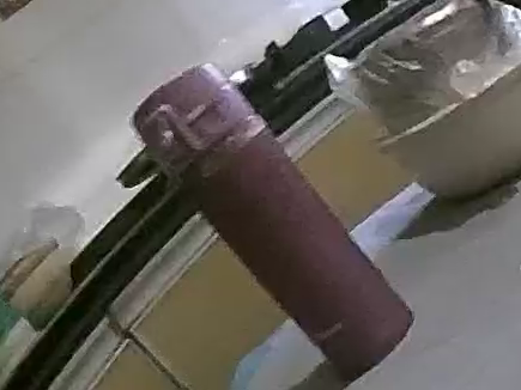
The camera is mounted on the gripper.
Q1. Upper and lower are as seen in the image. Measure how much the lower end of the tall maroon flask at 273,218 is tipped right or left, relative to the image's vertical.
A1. 39° right.

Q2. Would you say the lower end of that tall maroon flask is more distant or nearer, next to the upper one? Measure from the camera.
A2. More distant.

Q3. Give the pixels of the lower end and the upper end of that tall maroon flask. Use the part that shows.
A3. 388,354 and 165,80

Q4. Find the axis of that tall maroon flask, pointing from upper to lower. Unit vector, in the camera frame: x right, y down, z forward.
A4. [0.64, 0.76, 0.11]

